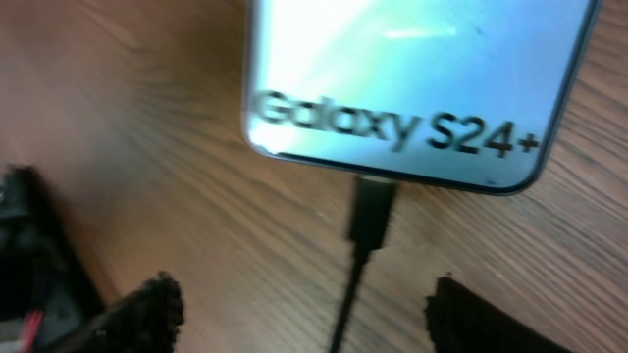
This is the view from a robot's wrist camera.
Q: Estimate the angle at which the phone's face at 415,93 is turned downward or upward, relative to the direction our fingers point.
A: 9° up
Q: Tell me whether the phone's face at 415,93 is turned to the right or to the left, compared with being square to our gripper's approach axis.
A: left
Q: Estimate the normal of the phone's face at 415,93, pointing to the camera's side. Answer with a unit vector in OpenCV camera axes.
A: [-0.19, 0.27, -0.95]
